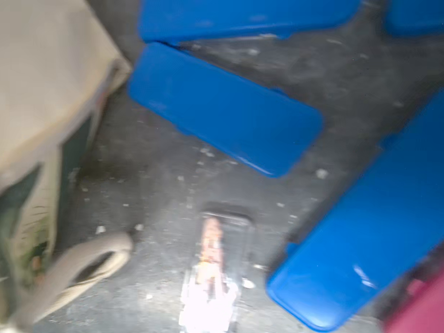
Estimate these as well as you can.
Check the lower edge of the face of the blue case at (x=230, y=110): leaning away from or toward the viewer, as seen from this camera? Toward
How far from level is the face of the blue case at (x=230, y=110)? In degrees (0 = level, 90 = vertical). 1°
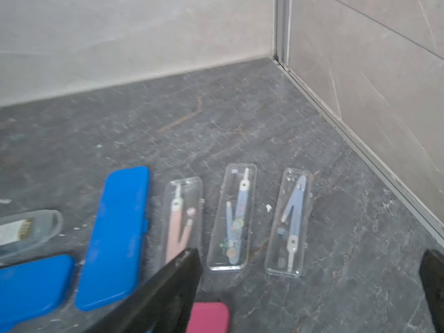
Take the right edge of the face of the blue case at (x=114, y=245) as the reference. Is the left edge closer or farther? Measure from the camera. Farther
